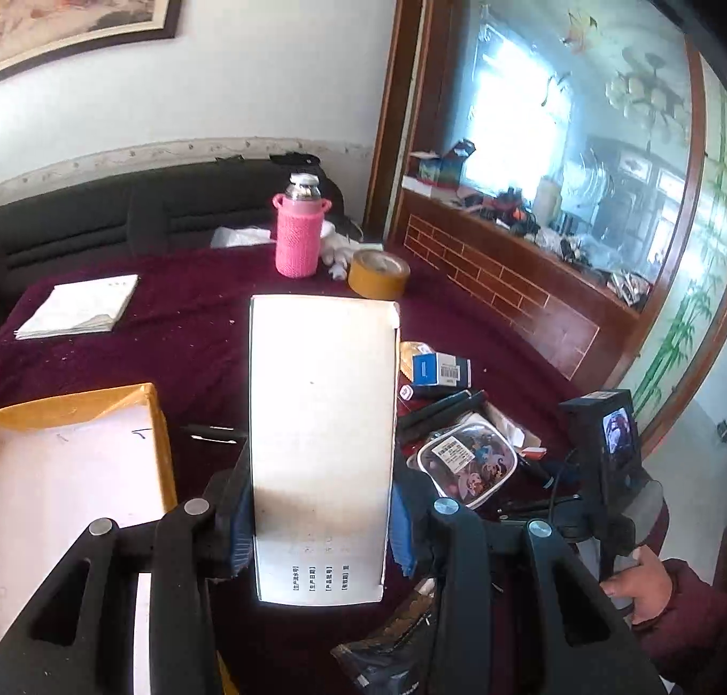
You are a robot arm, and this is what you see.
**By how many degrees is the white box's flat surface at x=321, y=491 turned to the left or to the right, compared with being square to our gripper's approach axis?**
0°

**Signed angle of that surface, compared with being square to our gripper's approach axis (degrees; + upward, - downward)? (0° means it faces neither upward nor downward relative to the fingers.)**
18

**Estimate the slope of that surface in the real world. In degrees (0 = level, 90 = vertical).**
49°

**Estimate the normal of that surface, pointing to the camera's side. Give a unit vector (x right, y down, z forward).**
x=0.15, y=-0.10, z=-0.98

